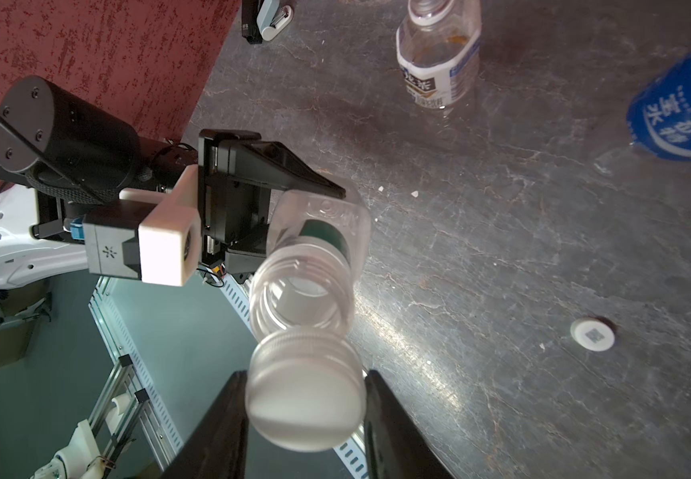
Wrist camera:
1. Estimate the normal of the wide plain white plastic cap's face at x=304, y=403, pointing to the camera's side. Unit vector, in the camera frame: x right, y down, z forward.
x=0.14, y=0.17, z=-0.97
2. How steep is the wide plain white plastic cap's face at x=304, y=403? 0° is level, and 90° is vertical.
31°
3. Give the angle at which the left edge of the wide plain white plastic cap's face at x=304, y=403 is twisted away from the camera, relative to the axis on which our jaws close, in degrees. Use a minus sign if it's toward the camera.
0
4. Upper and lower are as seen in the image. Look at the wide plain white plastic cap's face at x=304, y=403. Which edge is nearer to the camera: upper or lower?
upper
